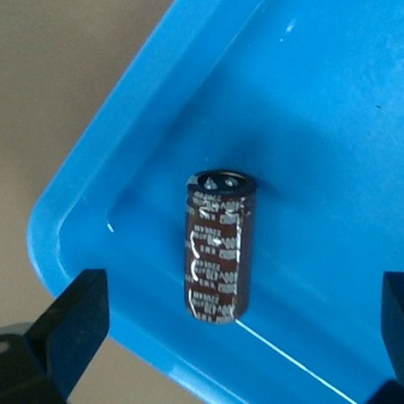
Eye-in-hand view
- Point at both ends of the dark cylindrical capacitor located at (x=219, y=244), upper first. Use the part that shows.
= (x=220, y=171) and (x=218, y=322)
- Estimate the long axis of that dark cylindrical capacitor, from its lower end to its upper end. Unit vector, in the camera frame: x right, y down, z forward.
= [-0.01, -0.92, -0.40]
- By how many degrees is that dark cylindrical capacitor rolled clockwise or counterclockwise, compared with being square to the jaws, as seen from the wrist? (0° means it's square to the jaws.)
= 3 degrees CW.
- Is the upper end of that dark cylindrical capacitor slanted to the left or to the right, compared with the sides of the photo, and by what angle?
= 1 degree right.
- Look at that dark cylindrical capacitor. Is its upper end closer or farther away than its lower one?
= Closer.
